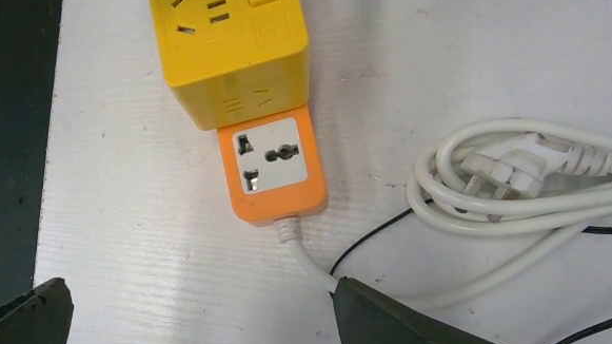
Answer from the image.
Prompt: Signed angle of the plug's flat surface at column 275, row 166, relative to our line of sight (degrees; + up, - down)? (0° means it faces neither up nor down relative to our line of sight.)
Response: 10

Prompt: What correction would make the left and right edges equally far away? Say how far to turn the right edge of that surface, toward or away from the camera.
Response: turn it away from the camera by 5°

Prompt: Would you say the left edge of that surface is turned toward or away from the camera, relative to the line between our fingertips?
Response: away from the camera

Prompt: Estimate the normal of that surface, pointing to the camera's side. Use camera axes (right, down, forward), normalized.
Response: (-0.03, -0.16, -0.99)

